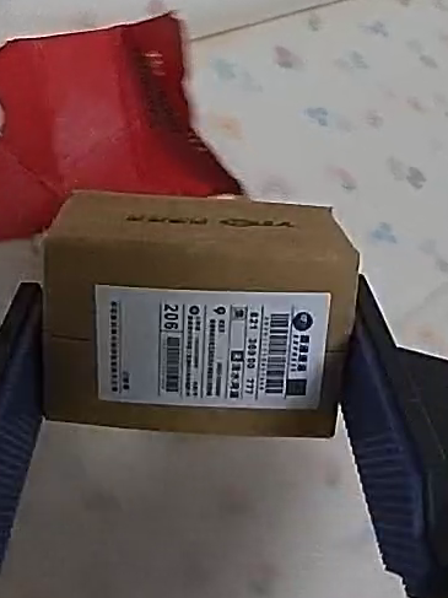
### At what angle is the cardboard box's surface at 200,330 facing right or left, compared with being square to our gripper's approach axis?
1 degree left

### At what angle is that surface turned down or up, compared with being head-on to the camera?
24 degrees down

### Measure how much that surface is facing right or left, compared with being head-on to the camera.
1 degree right

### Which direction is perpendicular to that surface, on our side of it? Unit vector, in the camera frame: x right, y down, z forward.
x=0.05, y=0.36, z=-0.93

